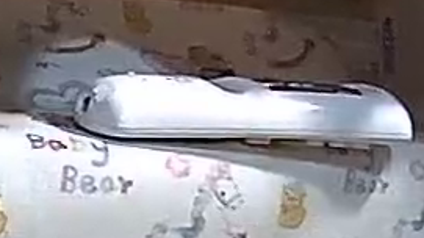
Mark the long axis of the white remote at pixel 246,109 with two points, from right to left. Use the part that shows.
412,120 and 78,104
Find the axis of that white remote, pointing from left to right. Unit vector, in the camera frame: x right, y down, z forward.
x=0.90, y=0.02, z=0.44
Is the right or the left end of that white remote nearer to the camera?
left
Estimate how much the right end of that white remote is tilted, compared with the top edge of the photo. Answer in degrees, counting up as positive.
-3
